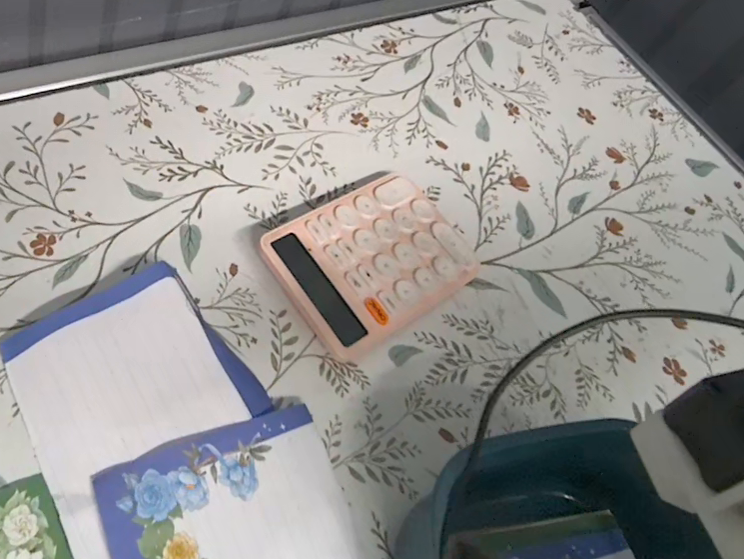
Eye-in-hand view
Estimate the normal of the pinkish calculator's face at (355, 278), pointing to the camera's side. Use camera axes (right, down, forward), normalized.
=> x=0.45, y=-0.50, z=-0.74
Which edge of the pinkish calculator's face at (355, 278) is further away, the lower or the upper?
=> the upper edge
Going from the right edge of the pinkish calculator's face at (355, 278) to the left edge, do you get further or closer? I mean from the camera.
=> closer
